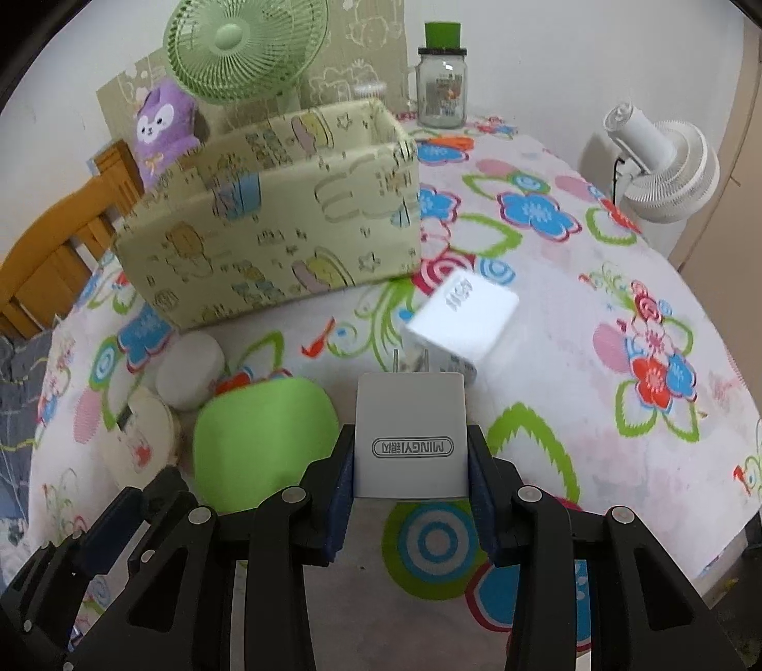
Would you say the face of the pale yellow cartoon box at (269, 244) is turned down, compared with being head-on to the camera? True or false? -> true
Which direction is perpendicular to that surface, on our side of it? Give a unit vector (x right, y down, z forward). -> (0.16, 0.80, -0.57)
